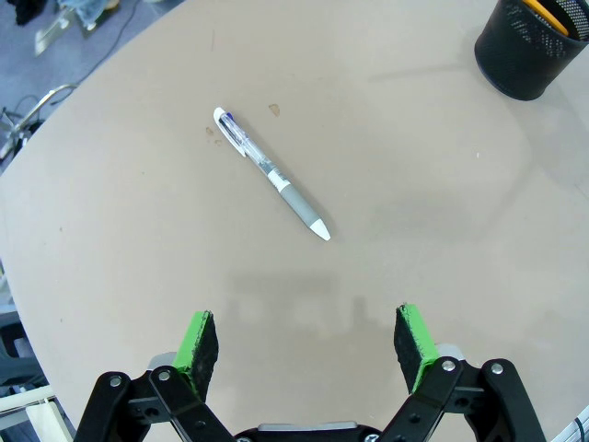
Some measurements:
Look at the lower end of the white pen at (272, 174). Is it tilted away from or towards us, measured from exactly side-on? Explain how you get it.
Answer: Ends: lower (330, 239); upper (214, 110)
Axis, upper to lower (right, down, forward): [0.64, 0.73, -0.22]
Result: towards
